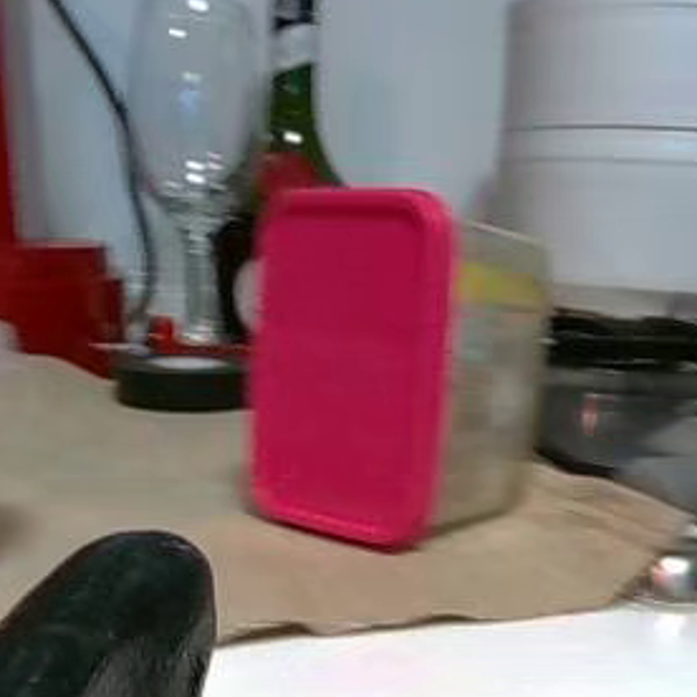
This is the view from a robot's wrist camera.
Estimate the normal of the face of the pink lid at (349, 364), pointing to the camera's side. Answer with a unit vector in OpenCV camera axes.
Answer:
[-0.63, -0.01, -0.77]
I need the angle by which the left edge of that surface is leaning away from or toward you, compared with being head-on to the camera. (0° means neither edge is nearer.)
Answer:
Away by 39°
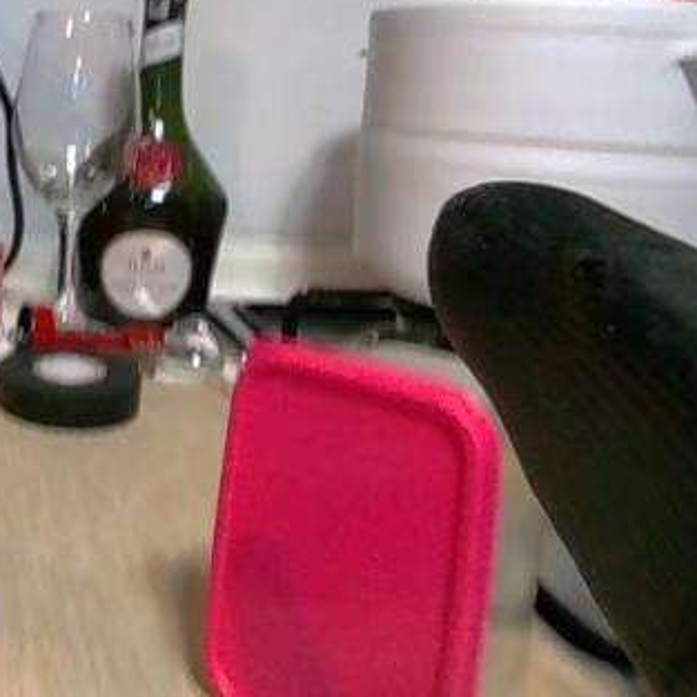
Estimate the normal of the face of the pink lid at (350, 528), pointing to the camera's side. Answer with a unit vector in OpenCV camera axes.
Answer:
[-0.47, 0.10, -0.88]
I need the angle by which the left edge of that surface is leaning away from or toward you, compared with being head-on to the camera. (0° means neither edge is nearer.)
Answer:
Away by 29°
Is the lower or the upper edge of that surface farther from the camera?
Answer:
Lower
